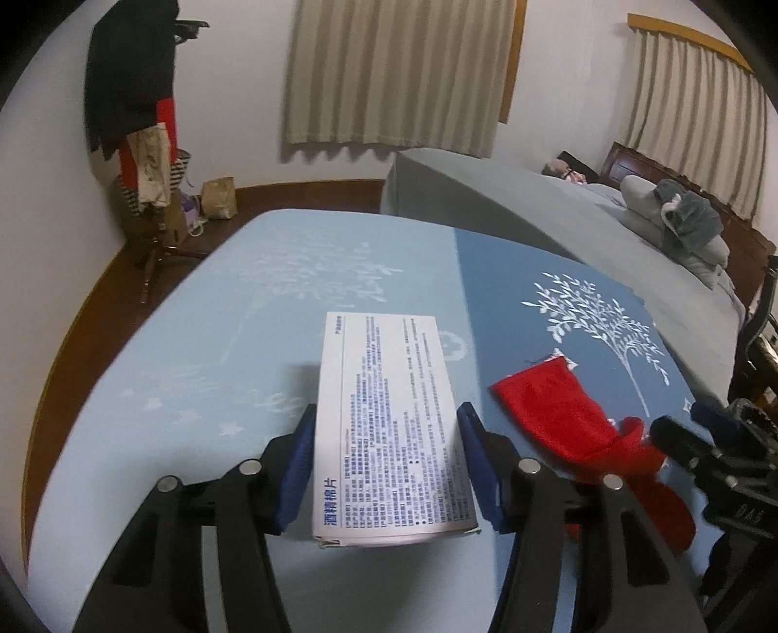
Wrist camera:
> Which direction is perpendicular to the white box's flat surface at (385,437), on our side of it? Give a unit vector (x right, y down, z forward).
[0.16, -0.74, -0.66]
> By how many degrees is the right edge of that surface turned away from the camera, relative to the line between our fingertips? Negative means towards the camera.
9
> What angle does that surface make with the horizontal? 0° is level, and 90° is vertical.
3 degrees.
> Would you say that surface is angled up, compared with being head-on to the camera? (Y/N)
Y
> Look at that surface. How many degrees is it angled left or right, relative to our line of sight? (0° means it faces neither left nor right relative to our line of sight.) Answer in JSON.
{"direction": "right", "degrees": 10}
